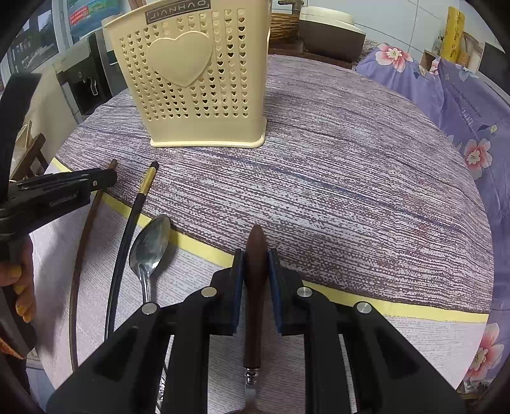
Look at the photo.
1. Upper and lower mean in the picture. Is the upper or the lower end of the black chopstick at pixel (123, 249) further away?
Upper
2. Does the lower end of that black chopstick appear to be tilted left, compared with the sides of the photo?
Yes
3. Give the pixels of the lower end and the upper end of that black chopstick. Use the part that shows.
(108, 341) and (156, 162)
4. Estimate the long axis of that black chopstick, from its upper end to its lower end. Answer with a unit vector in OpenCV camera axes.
(-0.05, 0.85, -0.53)
